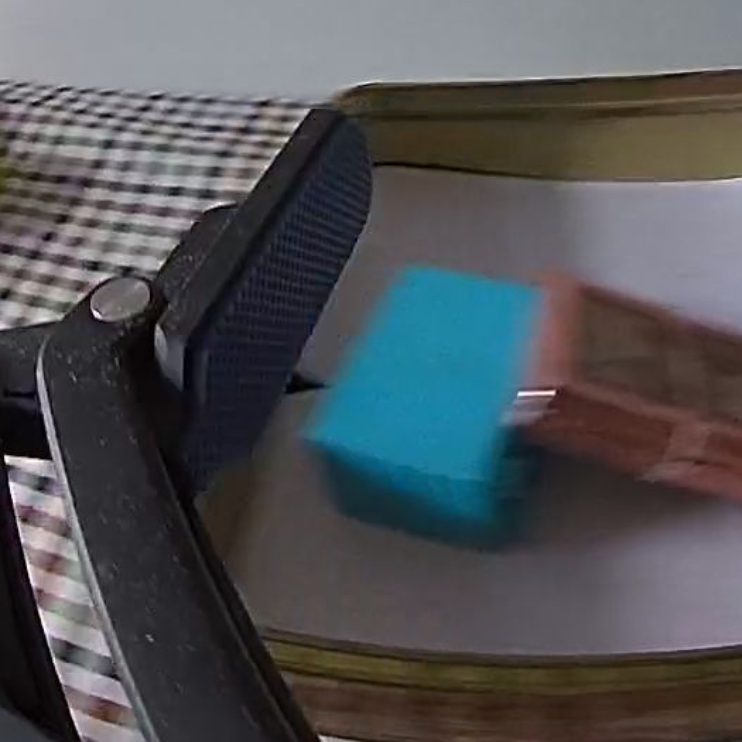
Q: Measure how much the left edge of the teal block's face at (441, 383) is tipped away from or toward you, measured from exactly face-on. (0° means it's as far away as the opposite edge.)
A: Away by 7 degrees
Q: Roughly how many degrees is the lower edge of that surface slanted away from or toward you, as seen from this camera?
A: Toward by 41 degrees
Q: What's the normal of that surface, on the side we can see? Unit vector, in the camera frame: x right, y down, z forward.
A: (-0.13, -0.66, -0.74)
